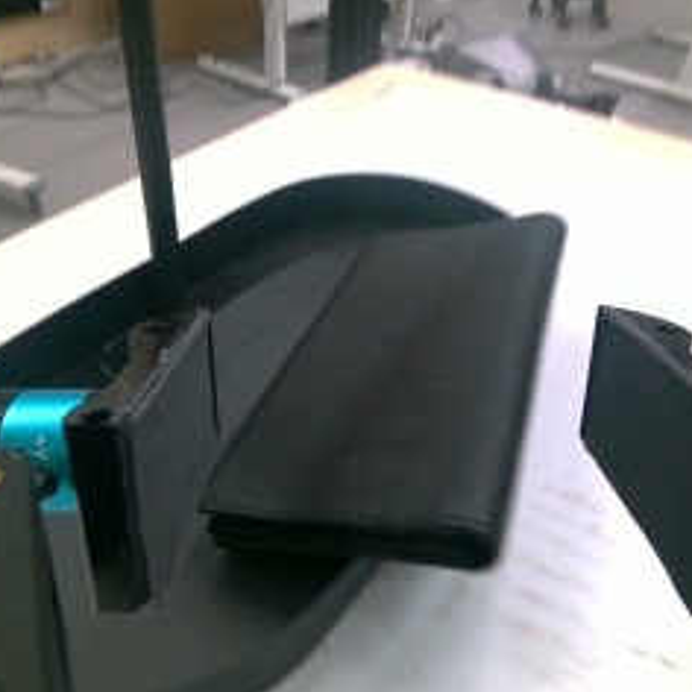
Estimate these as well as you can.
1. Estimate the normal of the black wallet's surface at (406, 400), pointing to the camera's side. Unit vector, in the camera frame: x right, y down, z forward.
[-0.29, -0.82, -0.50]
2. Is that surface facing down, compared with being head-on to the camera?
No
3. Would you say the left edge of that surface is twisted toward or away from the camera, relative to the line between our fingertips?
Away
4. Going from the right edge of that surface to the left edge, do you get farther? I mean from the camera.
Yes
